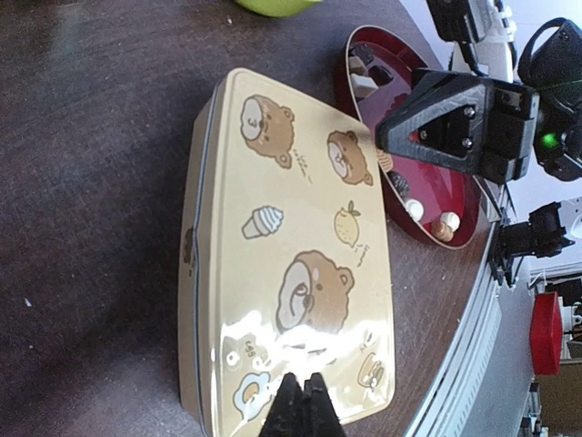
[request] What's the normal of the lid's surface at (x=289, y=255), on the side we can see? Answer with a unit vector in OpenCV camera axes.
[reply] [0.59, -0.23, -0.77]
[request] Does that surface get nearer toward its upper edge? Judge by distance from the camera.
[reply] no
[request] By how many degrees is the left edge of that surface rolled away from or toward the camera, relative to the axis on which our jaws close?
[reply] 38° toward
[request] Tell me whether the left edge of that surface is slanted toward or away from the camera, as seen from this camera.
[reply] toward
